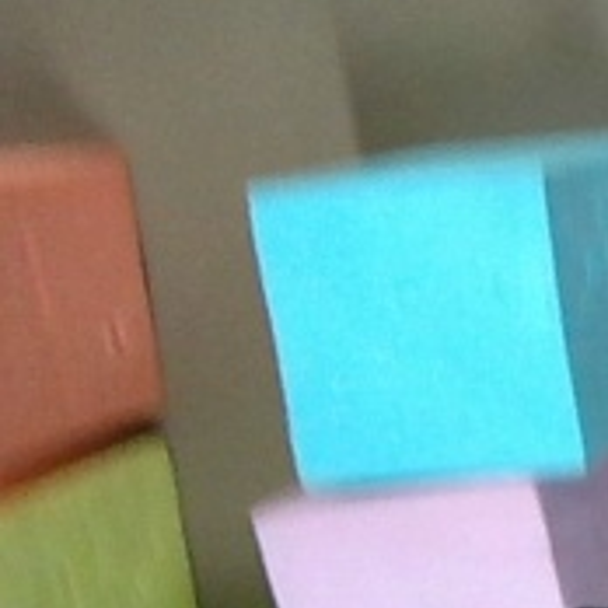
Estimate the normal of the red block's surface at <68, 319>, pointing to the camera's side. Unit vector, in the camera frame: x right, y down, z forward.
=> x=0.81, y=-0.03, z=-0.58
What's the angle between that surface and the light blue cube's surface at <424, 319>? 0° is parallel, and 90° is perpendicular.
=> 88 deg.
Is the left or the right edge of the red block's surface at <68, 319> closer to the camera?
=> The left edge.
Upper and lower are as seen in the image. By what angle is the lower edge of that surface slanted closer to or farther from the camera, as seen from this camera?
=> 2 deg closer to the camera.
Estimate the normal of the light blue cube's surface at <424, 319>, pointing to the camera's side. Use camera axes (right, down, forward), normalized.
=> x=-0.54, y=0.21, z=-0.82
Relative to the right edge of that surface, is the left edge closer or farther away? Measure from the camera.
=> Farther away.
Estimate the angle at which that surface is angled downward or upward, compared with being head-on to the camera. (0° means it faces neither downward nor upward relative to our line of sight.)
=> 15 deg downward.
